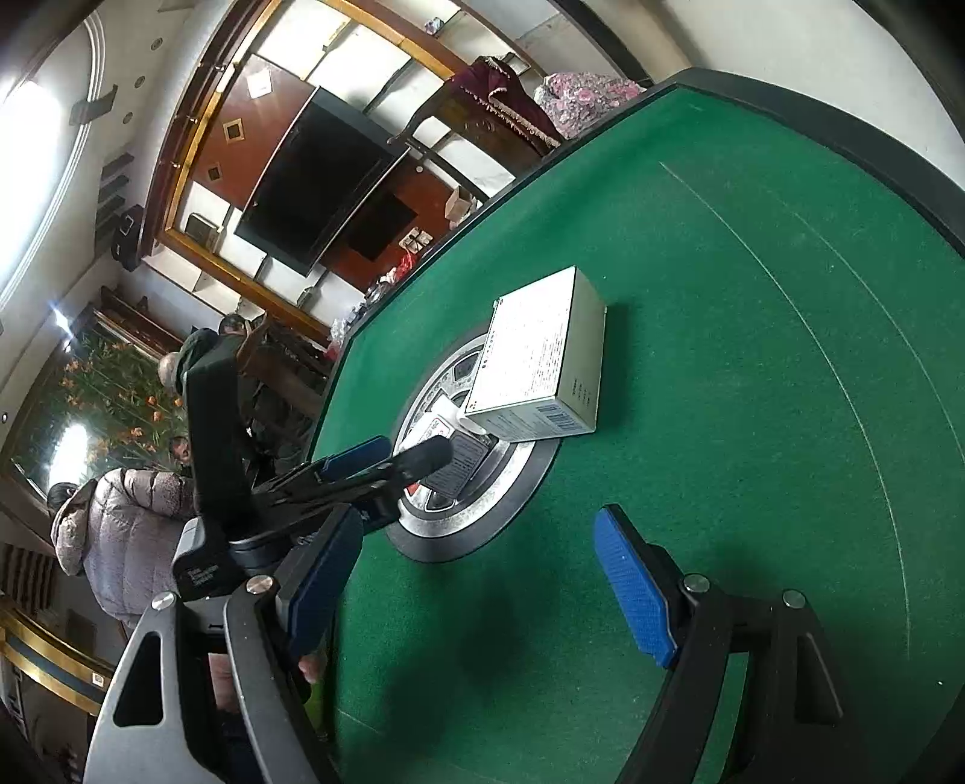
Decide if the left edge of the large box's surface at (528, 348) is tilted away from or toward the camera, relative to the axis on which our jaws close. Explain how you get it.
Normal (right, down, forward): (-0.68, -0.48, -0.56)
Line between the fingertips: (1.00, 0.00, 0.02)
Result: Away
